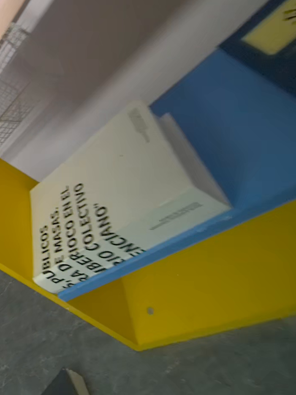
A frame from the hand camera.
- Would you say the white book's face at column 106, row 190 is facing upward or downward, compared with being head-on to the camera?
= Upward.
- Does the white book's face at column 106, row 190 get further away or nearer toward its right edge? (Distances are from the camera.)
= Nearer.
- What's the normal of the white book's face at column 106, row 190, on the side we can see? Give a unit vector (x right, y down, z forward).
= (-0.64, -0.41, -0.65)
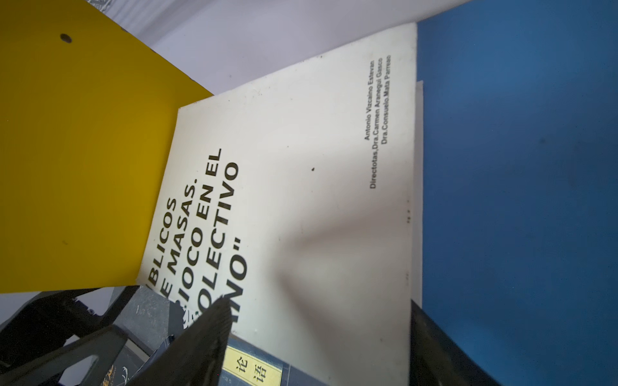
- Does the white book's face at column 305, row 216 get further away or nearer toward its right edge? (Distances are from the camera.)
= Nearer.
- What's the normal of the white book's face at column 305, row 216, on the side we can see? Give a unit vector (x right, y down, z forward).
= (-0.54, -0.21, -0.81)
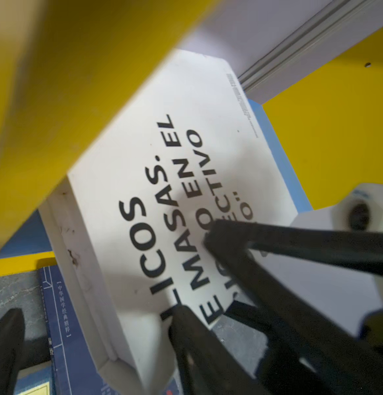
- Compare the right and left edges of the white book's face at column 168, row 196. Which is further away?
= The right edge.
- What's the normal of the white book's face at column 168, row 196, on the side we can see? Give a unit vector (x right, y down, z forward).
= (0.76, -0.34, -0.55)
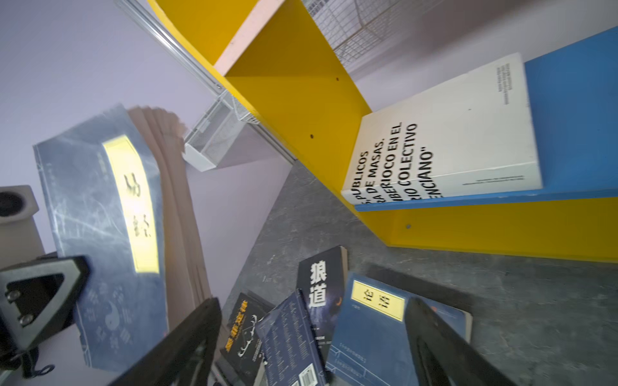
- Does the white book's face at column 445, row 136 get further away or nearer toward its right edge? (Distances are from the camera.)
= Nearer.
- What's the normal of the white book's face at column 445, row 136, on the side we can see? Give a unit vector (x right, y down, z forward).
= (-0.68, -0.52, -0.52)
